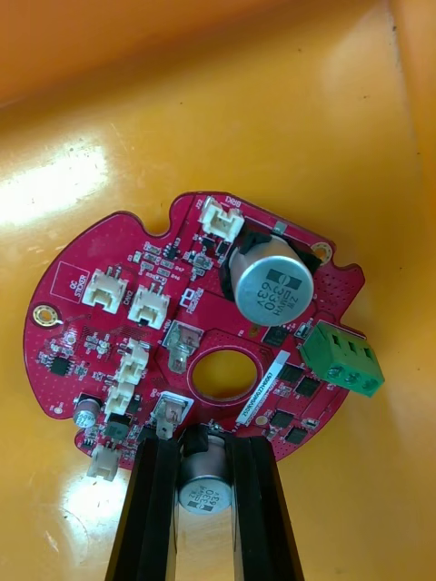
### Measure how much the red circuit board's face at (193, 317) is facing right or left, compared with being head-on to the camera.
Right by 3°.

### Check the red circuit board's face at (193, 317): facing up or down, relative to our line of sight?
Down.

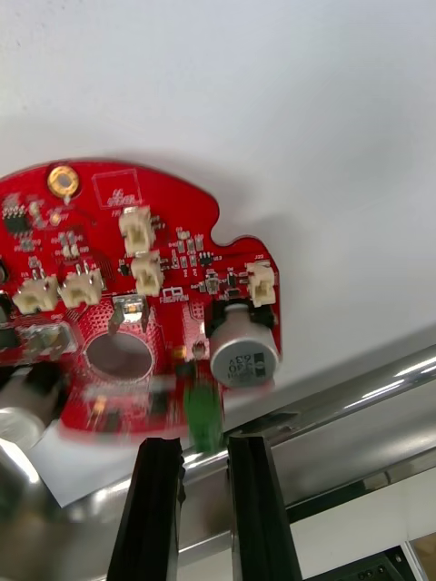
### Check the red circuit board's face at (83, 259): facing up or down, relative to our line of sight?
Down.

